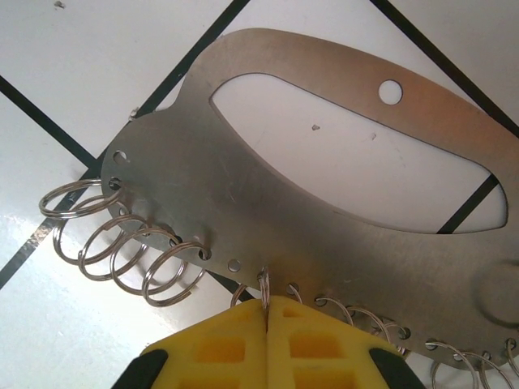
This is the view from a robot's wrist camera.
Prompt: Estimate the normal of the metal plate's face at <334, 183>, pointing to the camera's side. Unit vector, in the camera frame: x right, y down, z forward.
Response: x=0.01, y=0.04, z=-1.00

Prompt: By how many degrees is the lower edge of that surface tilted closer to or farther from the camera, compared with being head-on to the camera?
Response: Farther by 1 degree.

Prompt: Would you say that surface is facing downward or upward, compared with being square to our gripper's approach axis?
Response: Up.

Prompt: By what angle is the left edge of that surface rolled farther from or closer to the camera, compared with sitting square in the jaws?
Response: Closer by 1 degree.

